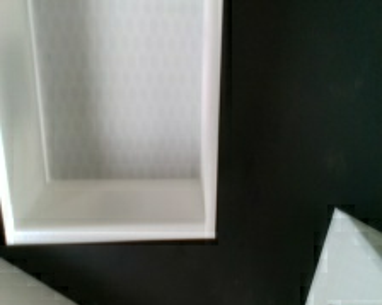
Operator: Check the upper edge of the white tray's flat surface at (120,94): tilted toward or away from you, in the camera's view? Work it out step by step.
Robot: Normal (right, down, forward): [0.06, 0.28, -0.96]
Result: toward me
